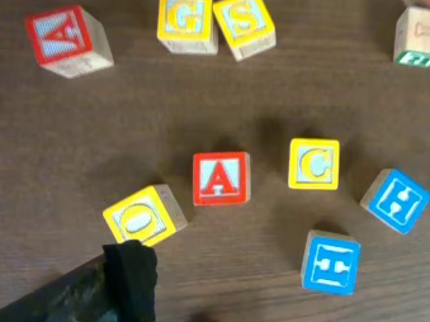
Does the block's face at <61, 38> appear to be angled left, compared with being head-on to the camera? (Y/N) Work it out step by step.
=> Normal (right, down, forward): [-0.17, -0.03, -0.98]
Result: Y
